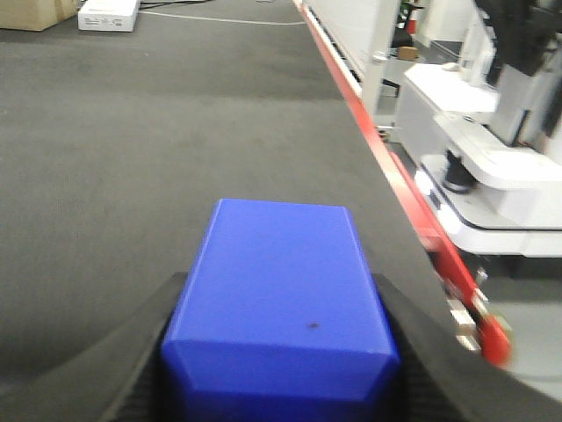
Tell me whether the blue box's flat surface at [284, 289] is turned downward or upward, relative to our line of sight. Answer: up
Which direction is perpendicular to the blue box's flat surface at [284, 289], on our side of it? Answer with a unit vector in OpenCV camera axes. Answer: x=0.08, y=-0.89, z=-0.44
